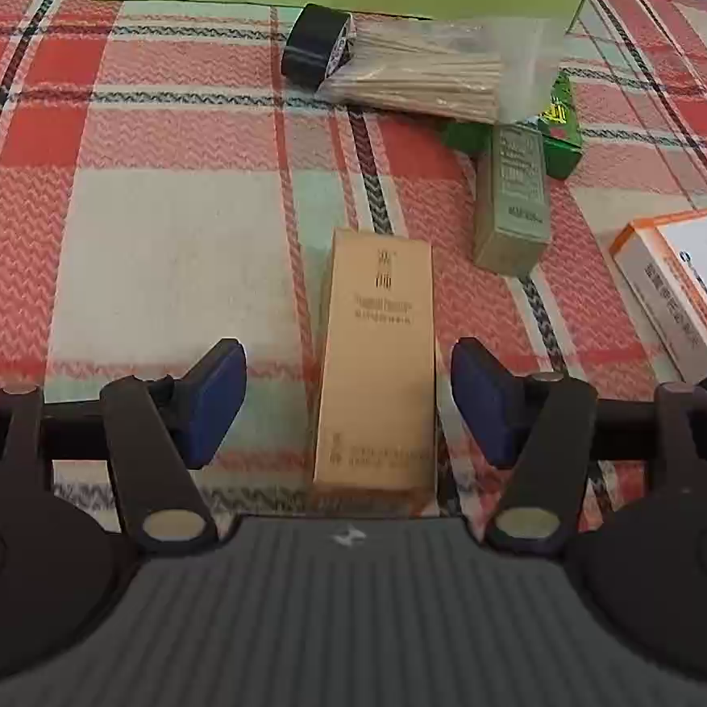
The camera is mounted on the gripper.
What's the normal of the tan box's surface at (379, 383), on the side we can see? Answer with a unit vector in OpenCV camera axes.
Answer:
x=0.16, y=-0.46, z=-0.87
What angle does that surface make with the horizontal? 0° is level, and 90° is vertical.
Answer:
2°
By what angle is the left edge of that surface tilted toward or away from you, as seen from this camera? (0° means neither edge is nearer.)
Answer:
toward by 13°
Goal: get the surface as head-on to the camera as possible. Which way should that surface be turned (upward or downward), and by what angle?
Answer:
turn it down by 25°
